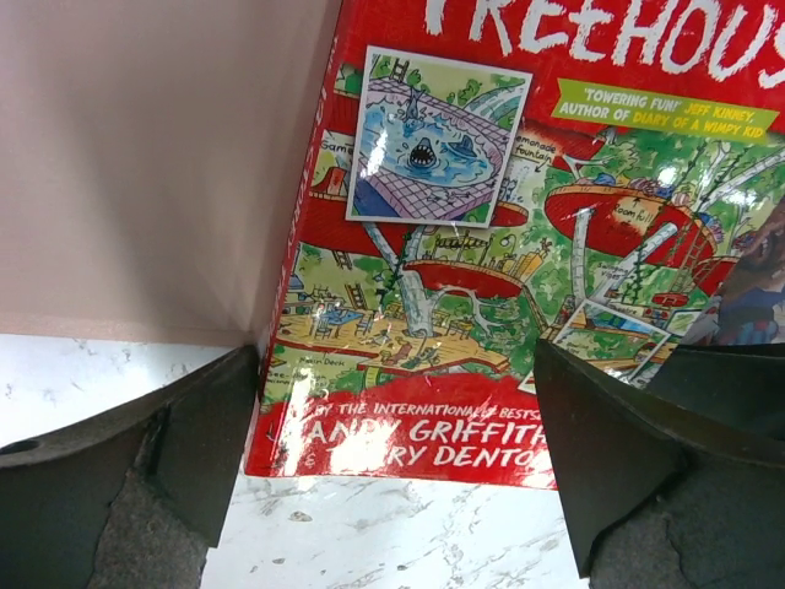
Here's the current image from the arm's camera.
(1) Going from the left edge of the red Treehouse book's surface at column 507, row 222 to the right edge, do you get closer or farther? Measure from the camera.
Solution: Farther.
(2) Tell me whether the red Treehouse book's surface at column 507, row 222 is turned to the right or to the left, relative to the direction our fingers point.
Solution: To the right.
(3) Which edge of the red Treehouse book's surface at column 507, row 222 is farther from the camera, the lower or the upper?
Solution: The lower edge.
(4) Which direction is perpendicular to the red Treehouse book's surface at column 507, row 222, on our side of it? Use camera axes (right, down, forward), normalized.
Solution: (0.17, 0.52, -0.84)
